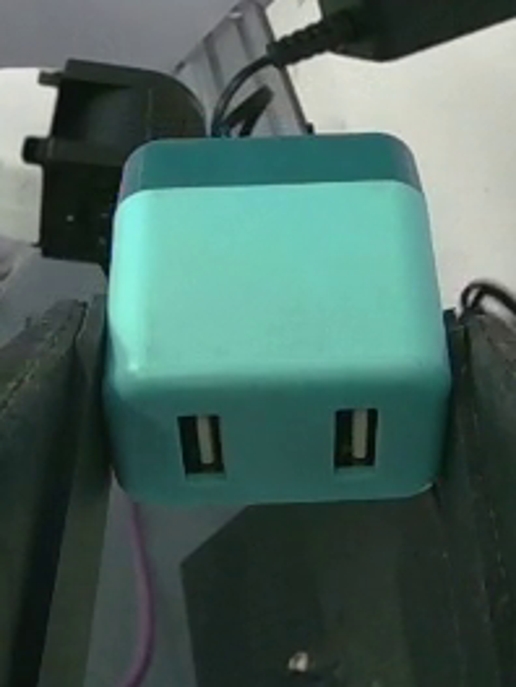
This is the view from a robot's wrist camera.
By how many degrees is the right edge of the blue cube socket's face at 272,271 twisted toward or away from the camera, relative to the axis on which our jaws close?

Toward by 3°

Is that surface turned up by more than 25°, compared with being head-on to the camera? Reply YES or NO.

YES

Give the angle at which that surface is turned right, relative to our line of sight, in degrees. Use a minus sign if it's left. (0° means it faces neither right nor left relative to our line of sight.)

-5

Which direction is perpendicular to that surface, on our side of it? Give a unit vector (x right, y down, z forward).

[-0.06, -0.69, -0.72]

